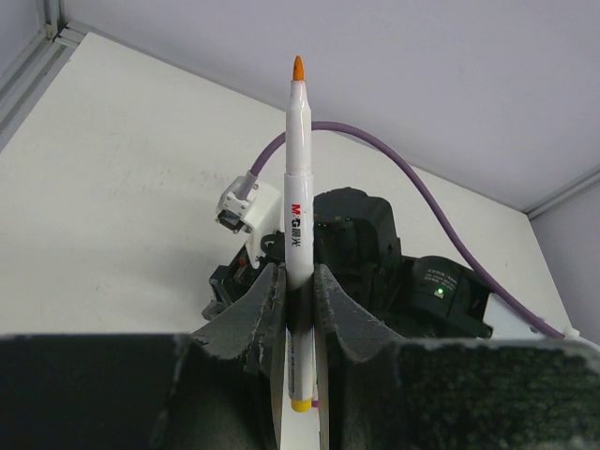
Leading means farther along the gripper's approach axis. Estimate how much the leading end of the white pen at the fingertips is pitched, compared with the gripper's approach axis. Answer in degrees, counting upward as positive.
53

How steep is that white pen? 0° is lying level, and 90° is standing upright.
41 deg

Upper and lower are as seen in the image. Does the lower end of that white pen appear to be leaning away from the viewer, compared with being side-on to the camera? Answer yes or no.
Yes

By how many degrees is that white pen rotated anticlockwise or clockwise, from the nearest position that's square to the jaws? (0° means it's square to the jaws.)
0 deg

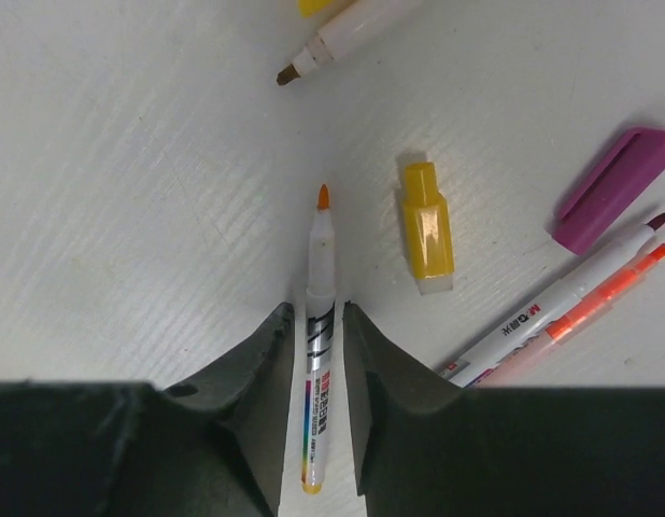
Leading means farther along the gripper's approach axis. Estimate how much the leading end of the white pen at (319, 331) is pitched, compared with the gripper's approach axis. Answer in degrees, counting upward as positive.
62

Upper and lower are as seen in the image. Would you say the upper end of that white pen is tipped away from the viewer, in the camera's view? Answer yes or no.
No

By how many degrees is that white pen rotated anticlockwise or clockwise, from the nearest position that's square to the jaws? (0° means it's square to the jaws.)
Clockwise by 2 deg

